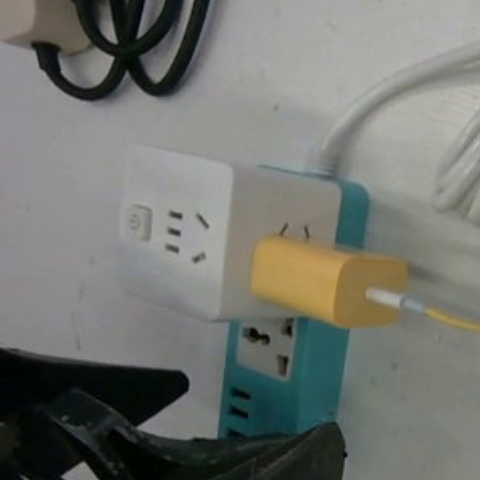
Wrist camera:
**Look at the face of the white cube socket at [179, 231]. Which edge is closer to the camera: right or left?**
The right edge

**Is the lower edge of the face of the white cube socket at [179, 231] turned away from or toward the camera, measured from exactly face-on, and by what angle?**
Toward the camera by 2 degrees

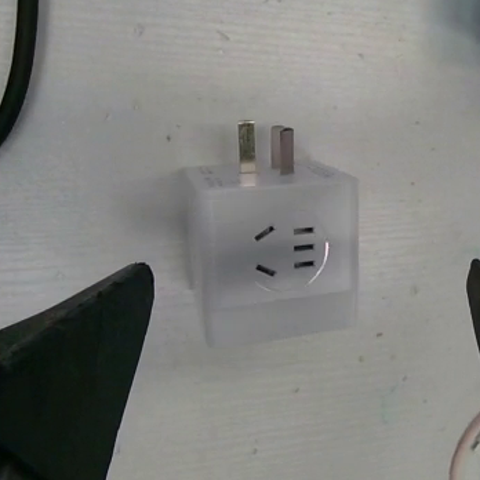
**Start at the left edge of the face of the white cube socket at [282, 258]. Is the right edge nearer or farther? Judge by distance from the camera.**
Farther

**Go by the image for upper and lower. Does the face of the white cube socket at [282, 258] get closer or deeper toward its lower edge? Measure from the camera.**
Deeper

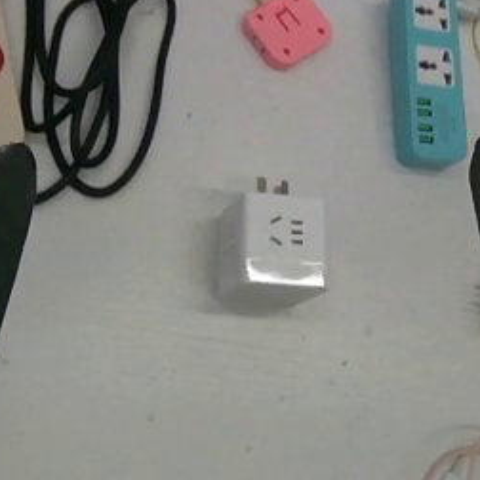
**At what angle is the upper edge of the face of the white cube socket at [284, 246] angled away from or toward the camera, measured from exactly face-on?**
Away from the camera by 14 degrees

